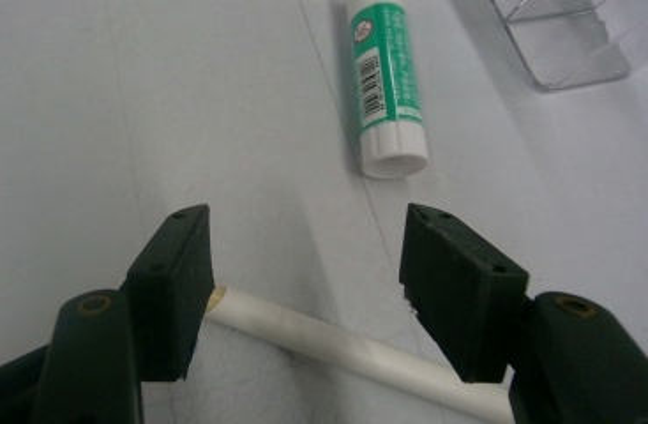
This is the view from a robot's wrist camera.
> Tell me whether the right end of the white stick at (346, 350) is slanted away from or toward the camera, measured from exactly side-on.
away
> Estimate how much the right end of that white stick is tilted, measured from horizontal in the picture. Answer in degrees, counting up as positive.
-20
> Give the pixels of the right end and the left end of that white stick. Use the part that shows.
(514, 412) and (211, 299)
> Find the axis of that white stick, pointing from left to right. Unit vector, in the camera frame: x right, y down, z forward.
x=0.93, y=0.35, z=0.13
